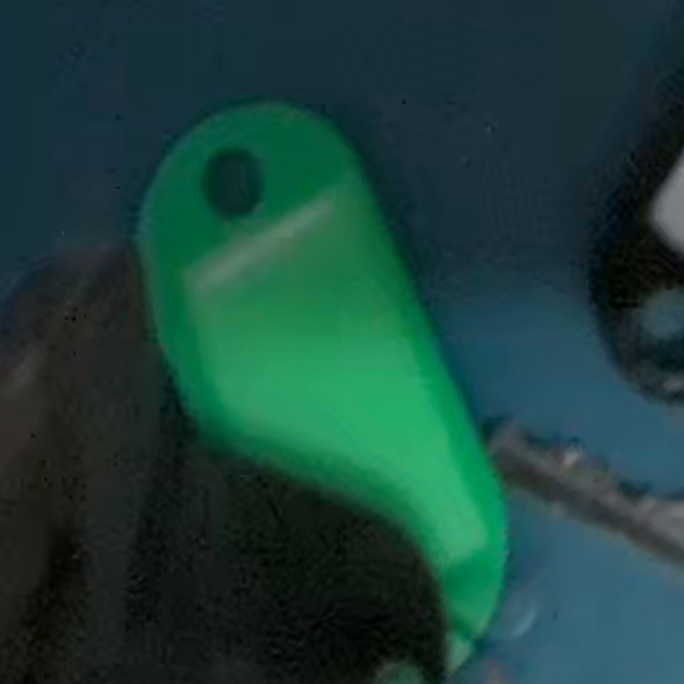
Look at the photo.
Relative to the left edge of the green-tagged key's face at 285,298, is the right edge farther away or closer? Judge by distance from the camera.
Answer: Closer.
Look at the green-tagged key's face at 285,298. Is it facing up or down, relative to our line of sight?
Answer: Down.
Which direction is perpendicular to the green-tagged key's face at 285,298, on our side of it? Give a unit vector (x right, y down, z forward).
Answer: (-0.20, 0.17, -0.97)
